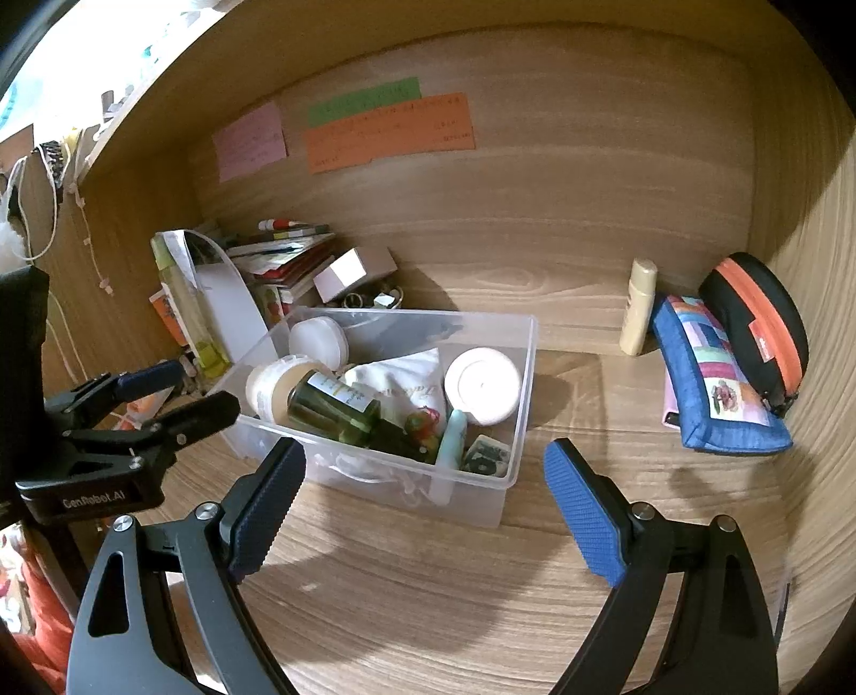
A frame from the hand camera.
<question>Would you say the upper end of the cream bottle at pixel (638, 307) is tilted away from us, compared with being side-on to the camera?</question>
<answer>no</answer>
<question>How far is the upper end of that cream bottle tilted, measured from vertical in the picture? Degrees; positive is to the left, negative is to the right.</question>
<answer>-10</answer>
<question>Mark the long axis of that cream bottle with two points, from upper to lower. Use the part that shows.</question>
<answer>(645, 259) and (629, 355)</answer>
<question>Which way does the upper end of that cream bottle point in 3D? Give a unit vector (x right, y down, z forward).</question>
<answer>[-0.16, -0.81, -0.56]</answer>
